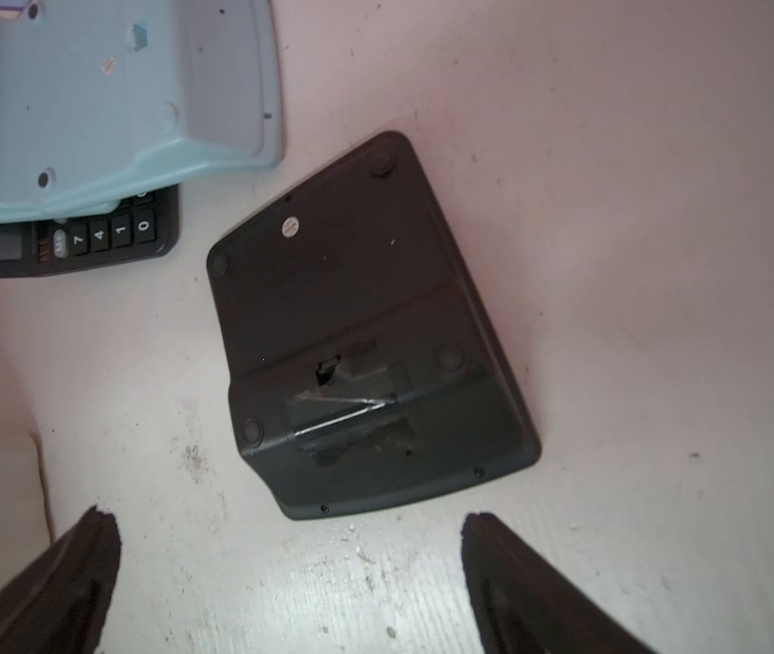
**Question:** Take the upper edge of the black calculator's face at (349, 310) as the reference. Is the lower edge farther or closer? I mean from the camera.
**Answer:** closer

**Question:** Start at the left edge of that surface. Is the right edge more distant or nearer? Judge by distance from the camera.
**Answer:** nearer

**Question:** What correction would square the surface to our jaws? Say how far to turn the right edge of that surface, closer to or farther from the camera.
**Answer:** turn it farther from the camera by 30 deg

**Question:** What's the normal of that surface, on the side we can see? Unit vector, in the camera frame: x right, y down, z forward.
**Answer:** x=-0.28, y=-0.24, z=-0.93

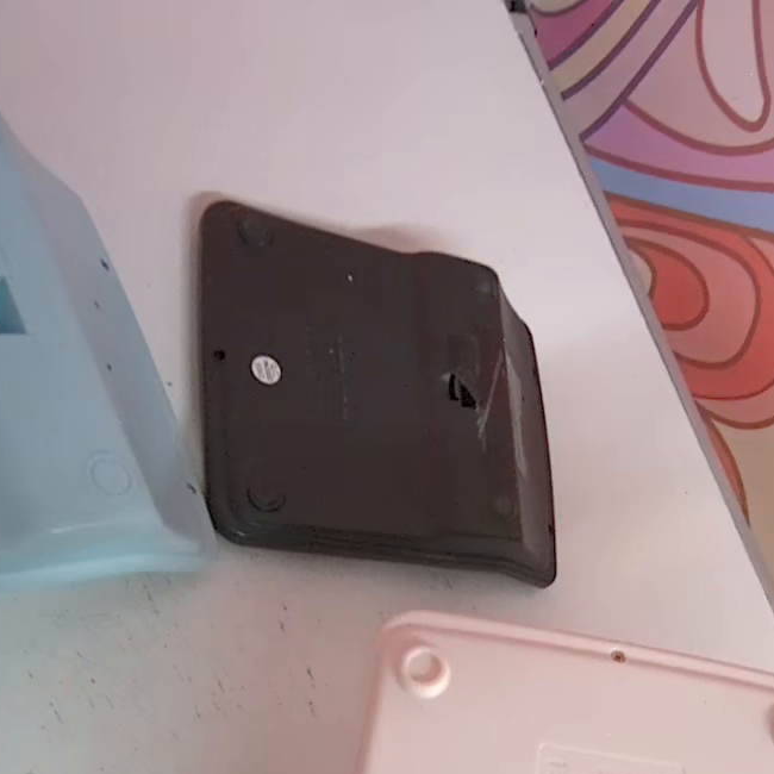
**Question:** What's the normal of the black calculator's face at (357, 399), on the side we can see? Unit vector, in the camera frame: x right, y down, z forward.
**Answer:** x=0.24, y=-0.49, z=-0.84

